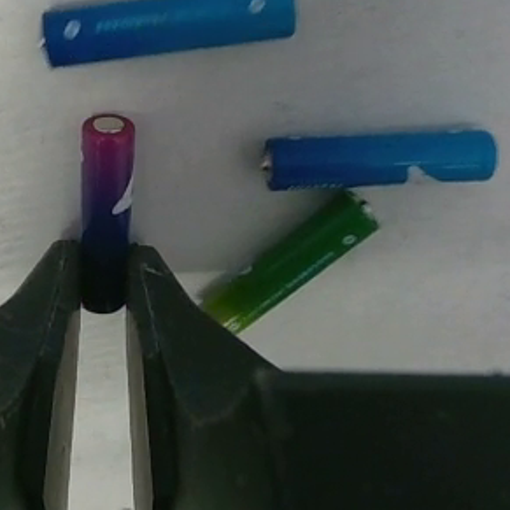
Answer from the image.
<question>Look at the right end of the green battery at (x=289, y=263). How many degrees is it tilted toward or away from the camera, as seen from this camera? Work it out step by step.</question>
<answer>Ends: right (x=367, y=204); left (x=213, y=321)
Axis, left to right (right, down, forward): (0.74, -0.59, -0.31)
Result: toward by 17 degrees</answer>
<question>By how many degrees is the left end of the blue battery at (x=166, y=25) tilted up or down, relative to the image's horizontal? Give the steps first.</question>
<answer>Ends: left (x=42, y=42); right (x=293, y=7)
Result: down by 8 degrees</answer>
